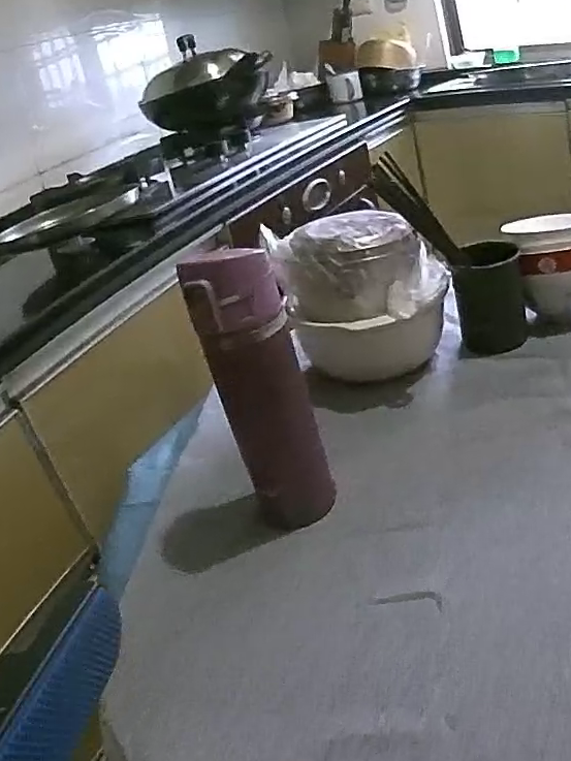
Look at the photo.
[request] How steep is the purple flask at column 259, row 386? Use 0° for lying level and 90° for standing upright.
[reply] 88°
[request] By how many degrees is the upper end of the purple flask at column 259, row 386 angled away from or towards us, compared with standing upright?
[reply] towards us by 1°
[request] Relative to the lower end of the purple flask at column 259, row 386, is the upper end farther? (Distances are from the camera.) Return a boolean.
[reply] false
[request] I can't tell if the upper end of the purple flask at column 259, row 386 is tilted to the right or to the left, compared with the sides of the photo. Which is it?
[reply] to the left
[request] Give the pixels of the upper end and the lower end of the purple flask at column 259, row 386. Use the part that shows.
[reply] column 213, row 248 and column 308, row 524
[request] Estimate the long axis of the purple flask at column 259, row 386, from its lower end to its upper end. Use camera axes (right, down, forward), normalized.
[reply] x=-0.27, y=-0.83, z=-0.49
